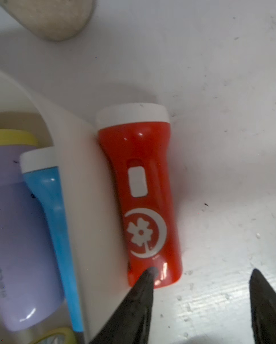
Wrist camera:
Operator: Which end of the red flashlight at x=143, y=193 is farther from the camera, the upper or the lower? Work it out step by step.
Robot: Ends: upper x=126, y=103; lower x=161, y=287
Axis, lower to upper (right, down, forward): [-0.19, -0.98, -0.10]
Result: The lower end.
